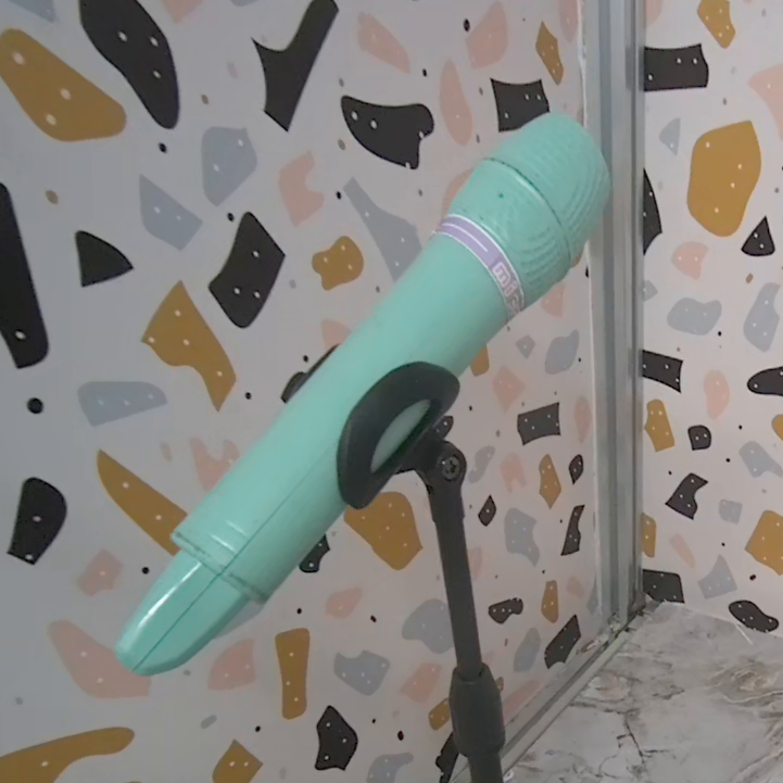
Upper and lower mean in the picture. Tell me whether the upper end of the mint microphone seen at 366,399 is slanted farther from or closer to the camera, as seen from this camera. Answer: Farther.
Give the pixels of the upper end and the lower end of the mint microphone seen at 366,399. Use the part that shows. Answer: 589,136 and 134,672
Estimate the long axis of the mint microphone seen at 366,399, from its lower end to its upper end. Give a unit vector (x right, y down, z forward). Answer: (0.65, -0.73, 0.23)
